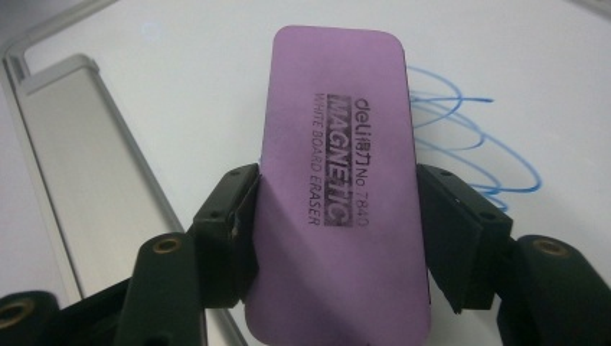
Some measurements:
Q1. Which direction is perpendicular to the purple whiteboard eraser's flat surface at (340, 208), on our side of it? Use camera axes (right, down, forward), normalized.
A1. x=-0.01, y=-0.32, z=-0.95

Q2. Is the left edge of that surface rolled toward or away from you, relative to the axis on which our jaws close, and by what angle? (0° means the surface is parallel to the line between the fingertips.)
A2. Away by 1°.

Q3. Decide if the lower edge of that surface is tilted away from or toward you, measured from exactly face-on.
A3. Toward.

